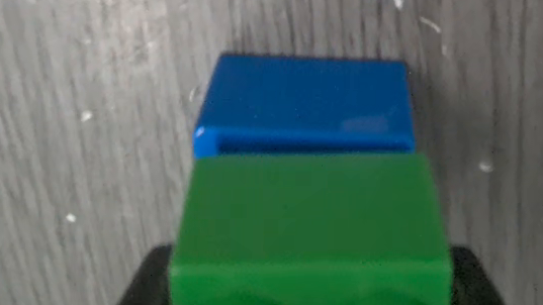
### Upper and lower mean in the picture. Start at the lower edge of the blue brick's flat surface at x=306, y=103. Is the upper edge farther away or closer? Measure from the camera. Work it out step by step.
Normal (right, down, forward): (0.00, -0.79, -0.62)
Result: Farther away

